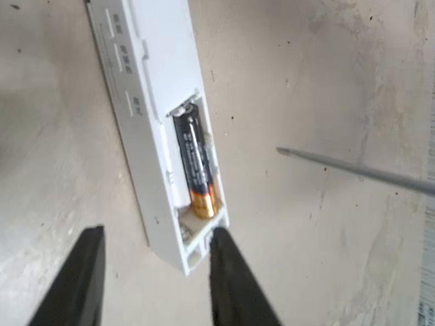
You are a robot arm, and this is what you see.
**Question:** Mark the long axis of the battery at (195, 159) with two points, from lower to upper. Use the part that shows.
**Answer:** (207, 219) and (184, 104)

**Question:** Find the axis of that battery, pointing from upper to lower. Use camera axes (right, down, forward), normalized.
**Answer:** (0.15, 0.81, 0.56)

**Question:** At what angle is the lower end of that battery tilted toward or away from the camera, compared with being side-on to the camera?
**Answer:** Away from the camera by 34°

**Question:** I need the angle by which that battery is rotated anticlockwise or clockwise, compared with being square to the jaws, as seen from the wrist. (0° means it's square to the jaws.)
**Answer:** Anticlockwise by 13°

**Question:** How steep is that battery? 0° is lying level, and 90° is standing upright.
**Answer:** 0°

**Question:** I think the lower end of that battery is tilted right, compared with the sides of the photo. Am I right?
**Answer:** Yes

